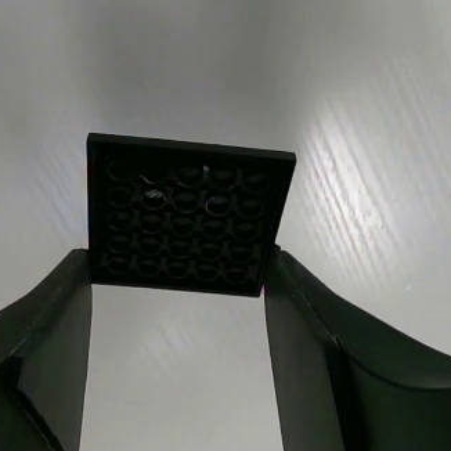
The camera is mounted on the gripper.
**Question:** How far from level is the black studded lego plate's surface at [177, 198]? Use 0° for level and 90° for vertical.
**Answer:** 16 deg

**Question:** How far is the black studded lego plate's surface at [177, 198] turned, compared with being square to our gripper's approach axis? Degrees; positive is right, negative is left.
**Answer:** -1

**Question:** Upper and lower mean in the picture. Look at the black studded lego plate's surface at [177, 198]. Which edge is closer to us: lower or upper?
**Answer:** the upper edge

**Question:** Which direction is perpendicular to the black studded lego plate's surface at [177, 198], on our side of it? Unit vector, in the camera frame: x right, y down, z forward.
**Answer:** (0.04, 0.62, -0.78)

